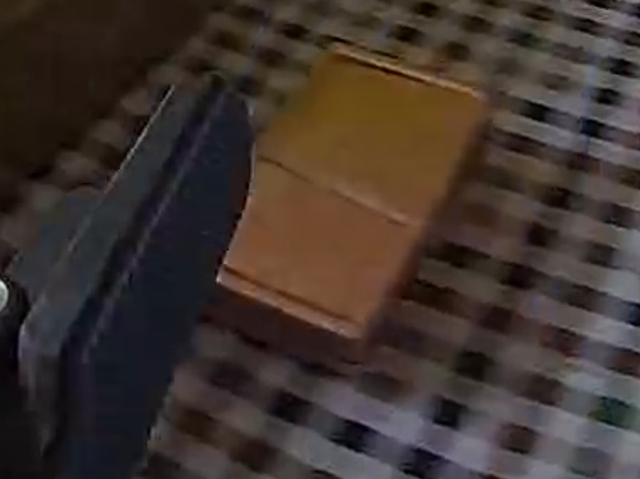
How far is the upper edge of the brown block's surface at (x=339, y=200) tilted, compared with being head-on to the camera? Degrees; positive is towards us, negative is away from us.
-39

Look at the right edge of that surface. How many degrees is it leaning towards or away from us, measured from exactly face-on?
Towards us by 4°

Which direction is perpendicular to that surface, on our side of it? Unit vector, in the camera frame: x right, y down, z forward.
x=-0.07, y=-0.59, z=-0.80

